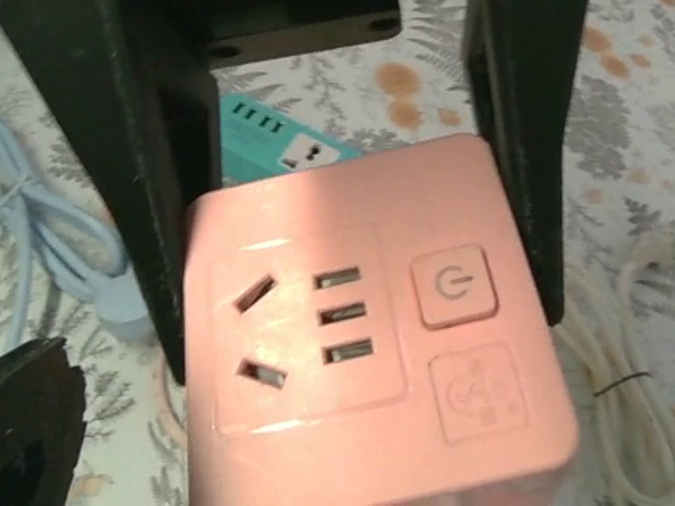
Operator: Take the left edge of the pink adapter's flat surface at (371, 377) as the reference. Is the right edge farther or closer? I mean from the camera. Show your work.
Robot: Normal (right, down, forward): (-0.21, -0.39, -0.90)
Result: Closer
